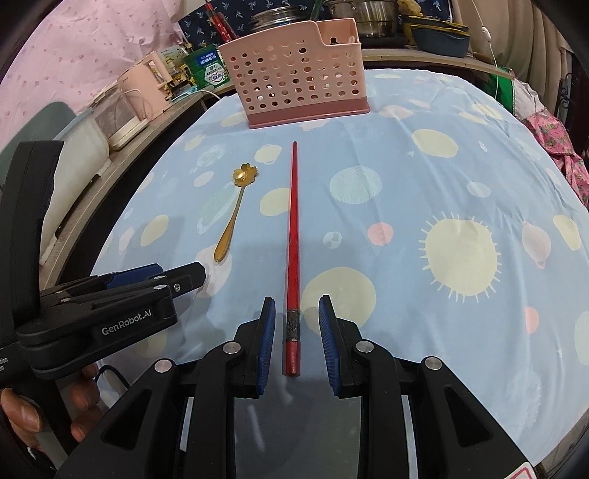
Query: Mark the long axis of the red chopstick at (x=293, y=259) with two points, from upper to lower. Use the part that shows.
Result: (x=295, y=141) and (x=292, y=376)
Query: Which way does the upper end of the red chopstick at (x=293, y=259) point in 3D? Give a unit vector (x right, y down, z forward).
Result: x=0.01, y=-0.79, z=0.62
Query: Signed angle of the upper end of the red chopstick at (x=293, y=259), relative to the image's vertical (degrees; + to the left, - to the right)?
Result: -1
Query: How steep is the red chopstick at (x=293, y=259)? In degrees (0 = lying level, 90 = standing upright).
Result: 2 degrees
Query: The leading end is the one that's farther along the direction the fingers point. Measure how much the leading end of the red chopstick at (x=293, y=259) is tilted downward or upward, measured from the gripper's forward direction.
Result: 39 degrees upward
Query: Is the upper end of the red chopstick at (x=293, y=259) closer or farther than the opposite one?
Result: Farther
